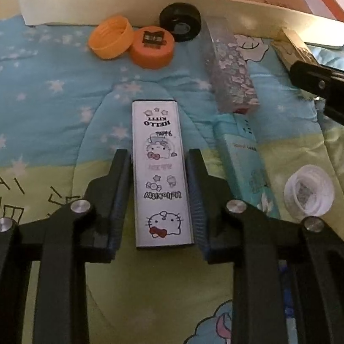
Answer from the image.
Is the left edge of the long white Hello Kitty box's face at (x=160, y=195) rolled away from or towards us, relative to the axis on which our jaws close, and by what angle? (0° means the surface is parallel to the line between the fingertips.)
8 degrees towards.
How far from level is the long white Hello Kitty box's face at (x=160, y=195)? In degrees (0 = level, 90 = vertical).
4 degrees.
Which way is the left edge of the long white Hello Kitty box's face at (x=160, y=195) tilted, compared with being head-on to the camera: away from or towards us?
Towards.
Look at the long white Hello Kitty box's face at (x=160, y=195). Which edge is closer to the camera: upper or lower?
Lower.
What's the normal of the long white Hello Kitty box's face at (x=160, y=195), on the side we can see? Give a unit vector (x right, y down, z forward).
[0.20, -0.25, -0.95]
